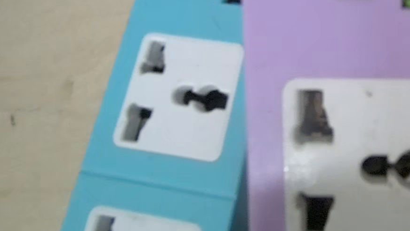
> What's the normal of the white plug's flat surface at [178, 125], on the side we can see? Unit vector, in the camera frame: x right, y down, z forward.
(-0.51, -0.17, -0.84)
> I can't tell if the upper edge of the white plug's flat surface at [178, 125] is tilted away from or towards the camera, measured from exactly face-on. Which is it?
Away
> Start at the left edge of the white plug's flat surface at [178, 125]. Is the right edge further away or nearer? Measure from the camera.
Nearer
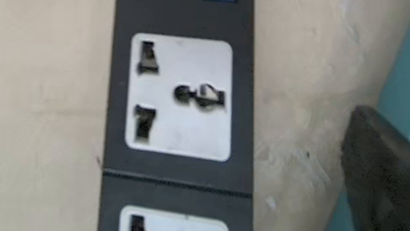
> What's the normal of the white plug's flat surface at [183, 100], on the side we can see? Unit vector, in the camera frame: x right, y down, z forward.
(-0.03, 0.18, -0.98)
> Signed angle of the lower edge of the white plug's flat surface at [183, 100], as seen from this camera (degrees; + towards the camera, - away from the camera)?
-9
